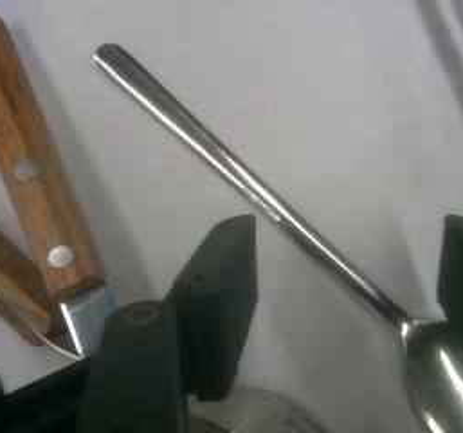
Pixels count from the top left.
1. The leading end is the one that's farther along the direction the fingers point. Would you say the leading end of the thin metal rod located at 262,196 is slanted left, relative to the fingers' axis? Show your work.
Ends: left 98,48; right 407,327
Axis, right to left (right, down, forward): [-0.71, -0.66, 0.25]
Fingers: [0.19, -0.31, 0.93]
Result: yes
